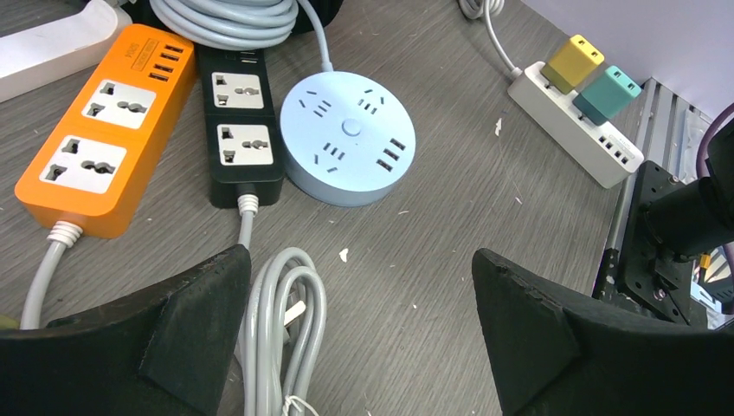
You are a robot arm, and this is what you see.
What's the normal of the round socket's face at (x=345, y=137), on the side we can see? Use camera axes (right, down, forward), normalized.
(0.34, -0.39, -0.86)
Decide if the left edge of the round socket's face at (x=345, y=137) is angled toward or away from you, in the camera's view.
toward
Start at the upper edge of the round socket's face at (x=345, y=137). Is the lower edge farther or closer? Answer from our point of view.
closer
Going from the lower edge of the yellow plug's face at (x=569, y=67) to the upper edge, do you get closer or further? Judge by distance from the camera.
closer
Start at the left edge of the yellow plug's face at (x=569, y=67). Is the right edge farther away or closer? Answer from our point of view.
closer
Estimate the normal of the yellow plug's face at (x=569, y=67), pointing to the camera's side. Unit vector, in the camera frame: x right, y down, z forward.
(-0.68, 0.47, -0.56)
